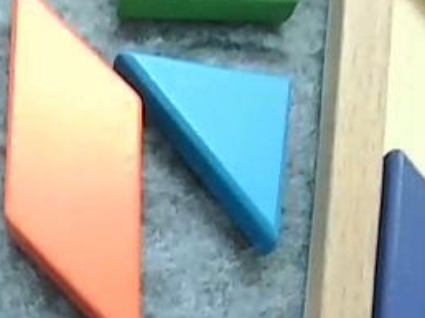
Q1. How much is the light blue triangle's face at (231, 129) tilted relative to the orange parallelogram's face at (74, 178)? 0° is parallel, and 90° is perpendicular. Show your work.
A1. Normal (right, down, forward): (0.23, -0.42, -0.88)
Other normal: (0.21, -0.41, -0.89)
Result: 1°

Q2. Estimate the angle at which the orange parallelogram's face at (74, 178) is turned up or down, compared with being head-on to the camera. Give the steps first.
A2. Normal (right, down, forward): (0.21, -0.41, -0.89)
Result: up by 23°

